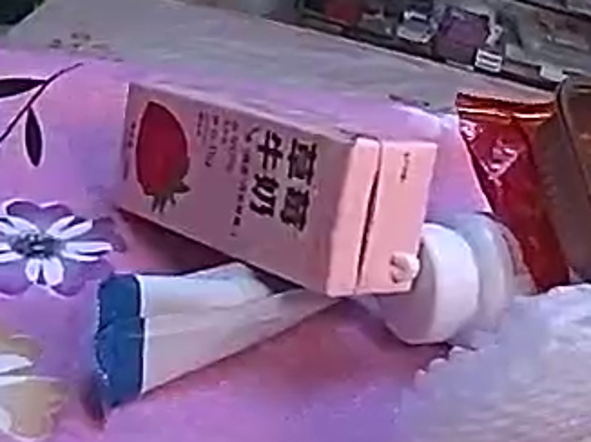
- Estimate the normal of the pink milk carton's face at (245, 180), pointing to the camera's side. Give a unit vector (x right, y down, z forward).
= x=-0.73, y=0.02, z=-0.68
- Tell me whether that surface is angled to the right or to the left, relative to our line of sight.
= left
